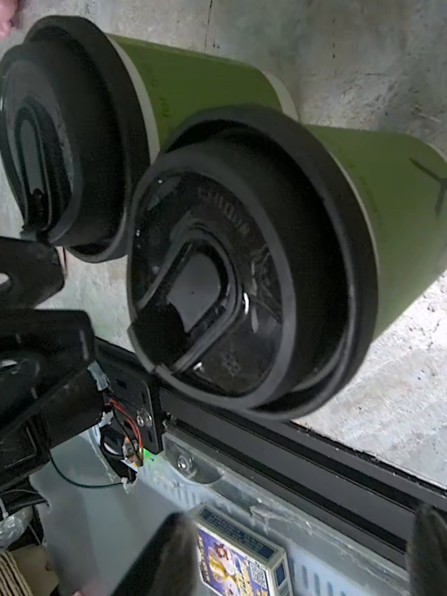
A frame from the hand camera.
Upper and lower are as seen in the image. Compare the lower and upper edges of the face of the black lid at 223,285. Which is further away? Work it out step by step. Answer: Normal (right, down, forward): (-0.71, 0.26, -0.66)
Result: The lower edge
